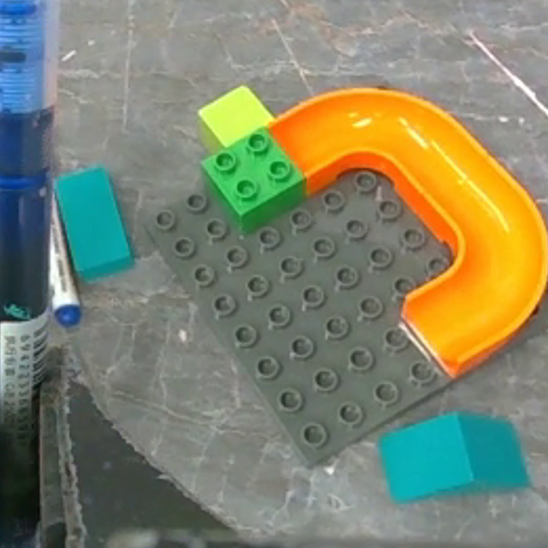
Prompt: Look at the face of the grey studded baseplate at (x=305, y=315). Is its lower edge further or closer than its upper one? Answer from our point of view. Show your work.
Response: Normal (right, down, forward): (-0.02, -0.41, -0.91)
Result: closer

